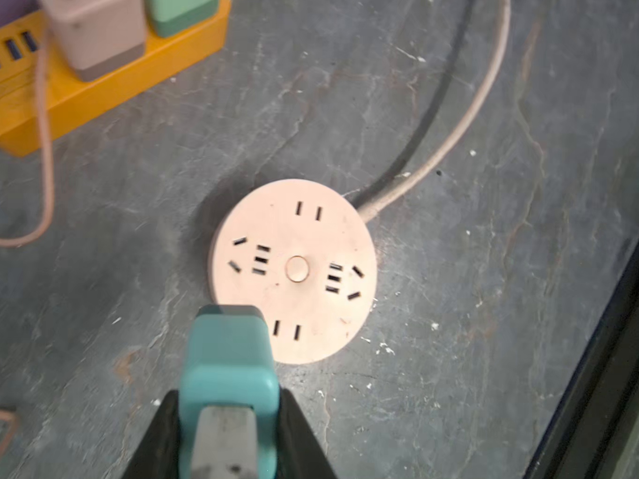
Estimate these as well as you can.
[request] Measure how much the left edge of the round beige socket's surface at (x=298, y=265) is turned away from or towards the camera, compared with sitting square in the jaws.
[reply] 8° towards
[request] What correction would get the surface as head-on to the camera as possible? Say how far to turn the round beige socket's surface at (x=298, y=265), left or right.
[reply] turn it 21° left
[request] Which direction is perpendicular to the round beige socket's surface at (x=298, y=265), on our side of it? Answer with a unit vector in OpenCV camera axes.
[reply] x=0.41, y=-0.04, z=-0.91
